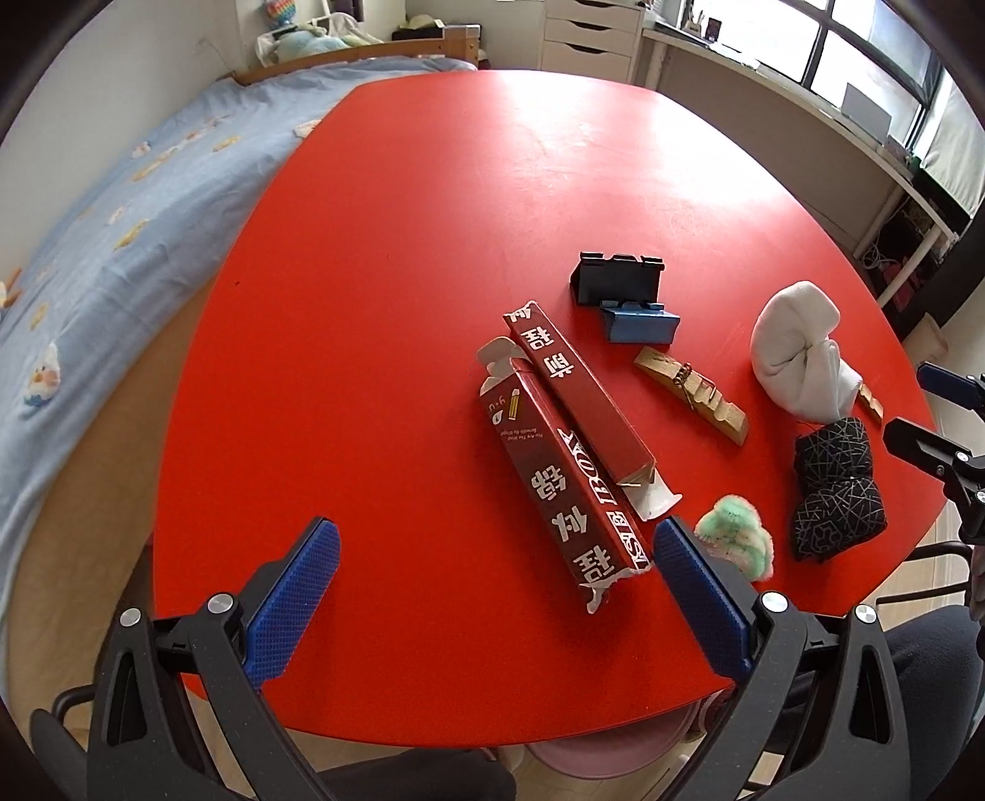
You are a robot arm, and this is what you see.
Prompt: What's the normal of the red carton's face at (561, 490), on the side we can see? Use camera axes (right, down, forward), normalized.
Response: x=-0.58, y=-0.13, z=-0.80

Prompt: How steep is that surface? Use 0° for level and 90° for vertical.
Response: 42°.

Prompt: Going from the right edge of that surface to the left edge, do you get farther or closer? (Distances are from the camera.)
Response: Farther.

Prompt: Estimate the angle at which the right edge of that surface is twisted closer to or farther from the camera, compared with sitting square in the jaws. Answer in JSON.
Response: {"direction": "closer", "degrees": 36}

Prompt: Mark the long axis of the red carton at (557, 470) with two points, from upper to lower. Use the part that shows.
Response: (484, 345) and (627, 595)

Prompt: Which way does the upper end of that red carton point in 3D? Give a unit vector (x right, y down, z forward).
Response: x=-0.43, y=-0.79, z=0.44

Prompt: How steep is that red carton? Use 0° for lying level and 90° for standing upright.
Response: 1°.

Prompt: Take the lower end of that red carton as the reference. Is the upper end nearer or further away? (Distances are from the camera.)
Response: Further away.

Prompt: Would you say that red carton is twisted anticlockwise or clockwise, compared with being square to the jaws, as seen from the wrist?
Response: Anticlockwise.

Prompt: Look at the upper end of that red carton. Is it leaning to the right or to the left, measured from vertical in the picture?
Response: Left.

